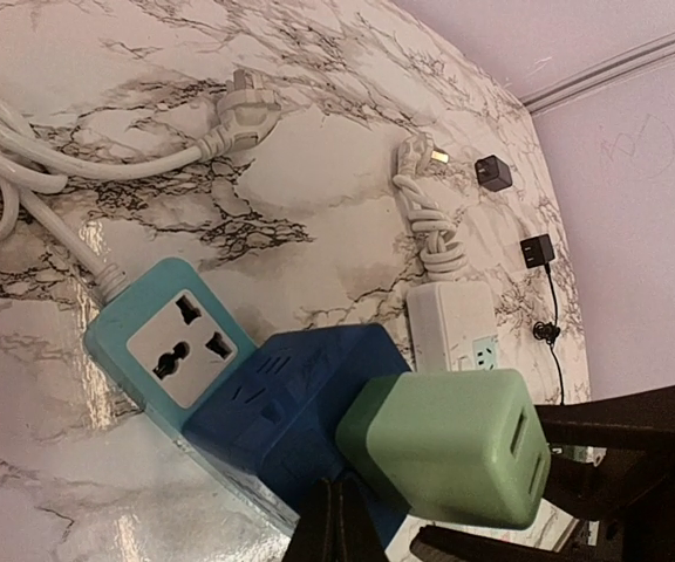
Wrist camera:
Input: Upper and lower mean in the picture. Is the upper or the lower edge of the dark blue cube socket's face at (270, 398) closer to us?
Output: the lower edge
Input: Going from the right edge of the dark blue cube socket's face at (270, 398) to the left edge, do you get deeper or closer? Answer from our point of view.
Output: deeper
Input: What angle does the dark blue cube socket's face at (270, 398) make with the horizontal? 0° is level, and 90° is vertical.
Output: 86°
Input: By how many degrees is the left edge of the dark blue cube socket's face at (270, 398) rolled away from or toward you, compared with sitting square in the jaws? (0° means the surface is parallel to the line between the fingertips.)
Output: 31° away from me
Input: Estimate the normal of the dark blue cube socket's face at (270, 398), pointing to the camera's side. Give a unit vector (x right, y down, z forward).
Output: [-0.52, -0.78, -0.33]
